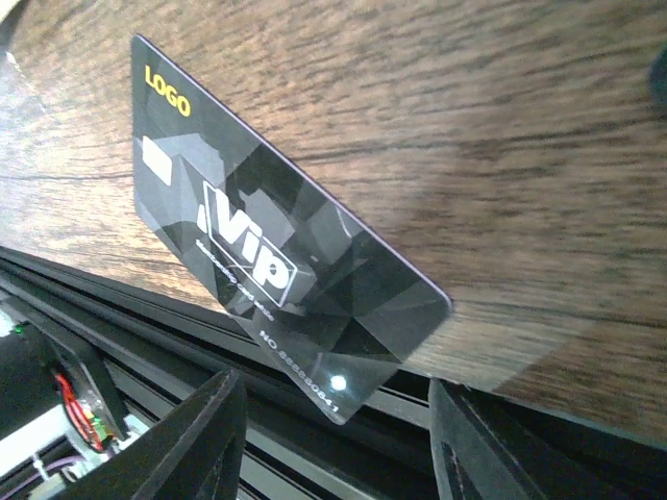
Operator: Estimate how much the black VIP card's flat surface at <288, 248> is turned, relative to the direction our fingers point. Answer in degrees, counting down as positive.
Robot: 6
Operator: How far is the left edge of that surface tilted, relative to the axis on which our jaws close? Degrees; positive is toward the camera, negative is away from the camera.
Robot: -37
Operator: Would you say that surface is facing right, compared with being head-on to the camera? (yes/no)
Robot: no
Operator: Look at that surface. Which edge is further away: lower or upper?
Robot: lower
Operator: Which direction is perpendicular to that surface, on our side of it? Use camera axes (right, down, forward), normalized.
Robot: x=-0.61, y=0.42, z=-0.67
